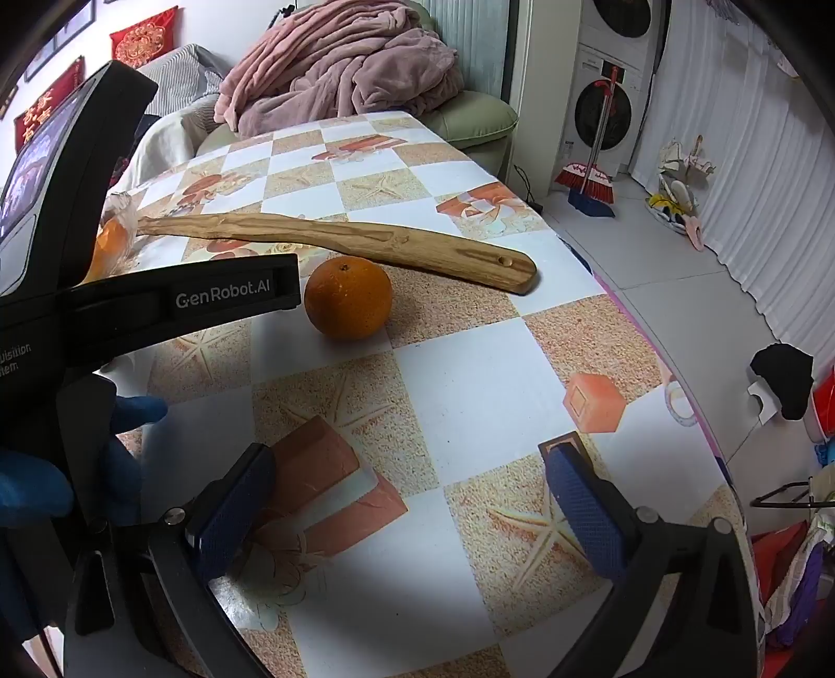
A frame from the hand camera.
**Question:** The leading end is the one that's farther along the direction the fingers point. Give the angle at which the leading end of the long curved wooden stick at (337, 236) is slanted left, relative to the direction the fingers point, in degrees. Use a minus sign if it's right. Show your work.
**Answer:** Ends: left (139, 225); right (535, 278)
Axis, right to left (right, down, forward): x=-0.95, y=-0.25, z=0.18
Fingers: x=-0.03, y=-0.20, z=0.98
Result: 75

